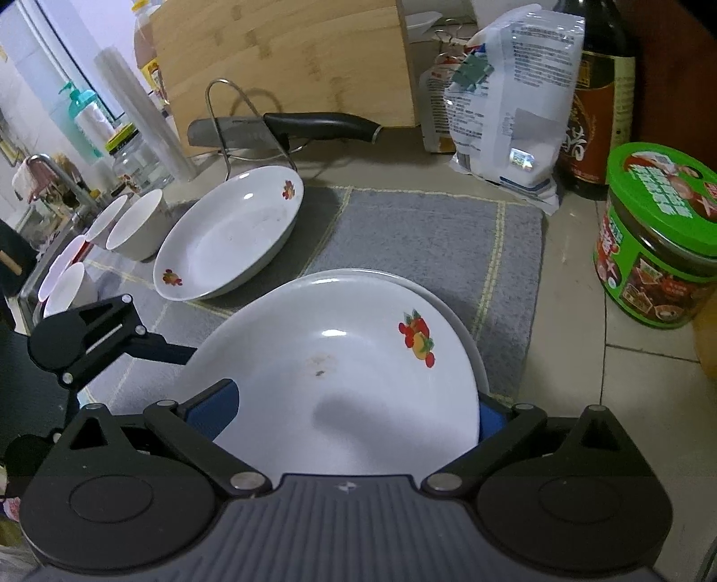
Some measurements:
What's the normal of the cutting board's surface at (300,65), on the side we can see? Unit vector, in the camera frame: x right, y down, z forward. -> (-0.46, 0.56, -0.69)
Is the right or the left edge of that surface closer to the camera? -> Right
